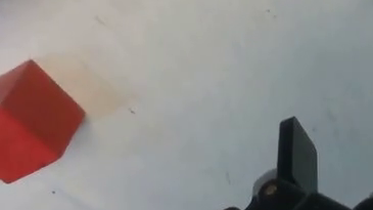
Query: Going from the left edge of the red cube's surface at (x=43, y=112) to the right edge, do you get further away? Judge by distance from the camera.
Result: yes
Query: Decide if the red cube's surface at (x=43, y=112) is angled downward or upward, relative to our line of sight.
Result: up
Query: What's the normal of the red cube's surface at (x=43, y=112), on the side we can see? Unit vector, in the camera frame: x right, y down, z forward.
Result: [0.78, -0.38, -0.50]
